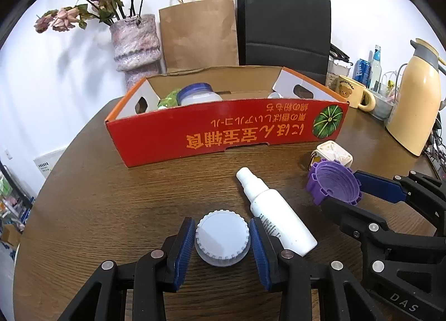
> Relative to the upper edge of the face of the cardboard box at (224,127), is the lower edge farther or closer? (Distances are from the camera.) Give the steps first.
Normal (right, down, forward): (0.20, 0.68, -0.70)
Result: Farther.
